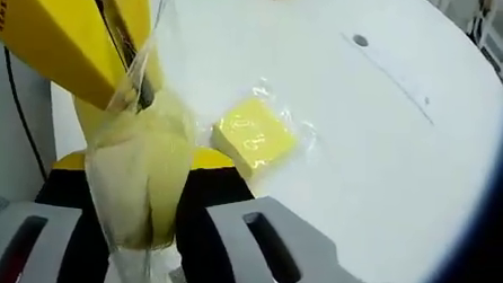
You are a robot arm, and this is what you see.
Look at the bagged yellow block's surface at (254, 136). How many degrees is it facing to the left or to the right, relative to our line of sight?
12° to the right
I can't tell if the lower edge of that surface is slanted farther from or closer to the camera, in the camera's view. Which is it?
closer to the camera
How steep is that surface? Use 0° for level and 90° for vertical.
1°
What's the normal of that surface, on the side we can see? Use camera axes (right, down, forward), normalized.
[0.17, -0.47, -0.87]
